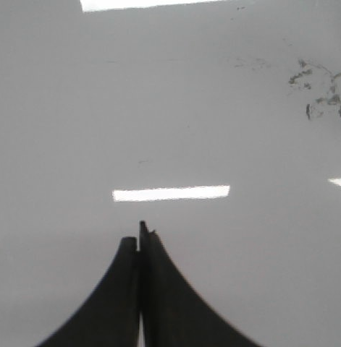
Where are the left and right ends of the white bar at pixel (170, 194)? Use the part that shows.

(112, 196) and (230, 191)

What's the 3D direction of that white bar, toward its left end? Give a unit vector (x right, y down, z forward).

x=-1.00, y=0.05, z=-0.08

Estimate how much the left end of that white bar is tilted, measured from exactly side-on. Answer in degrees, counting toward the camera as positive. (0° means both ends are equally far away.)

4

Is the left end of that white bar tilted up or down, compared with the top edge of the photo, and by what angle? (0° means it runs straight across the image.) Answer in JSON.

{"direction": "down", "degrees": 3}

